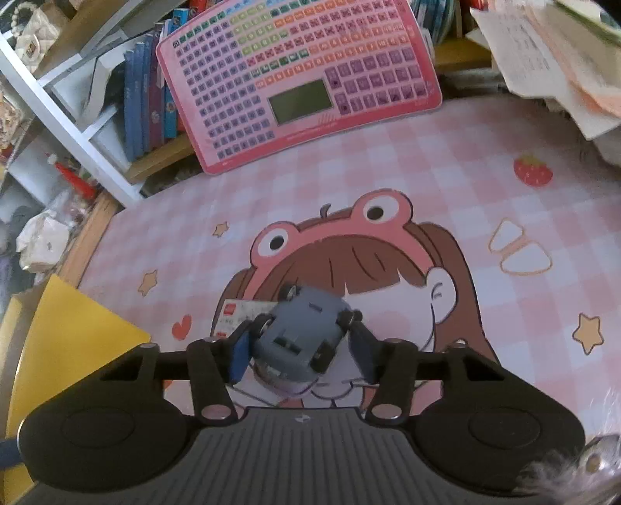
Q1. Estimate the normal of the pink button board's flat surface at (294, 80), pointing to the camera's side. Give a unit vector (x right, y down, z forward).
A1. [-0.20, 0.51, -0.84]

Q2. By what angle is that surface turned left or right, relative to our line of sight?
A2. 15° left.

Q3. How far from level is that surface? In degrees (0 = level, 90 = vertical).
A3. 66°.

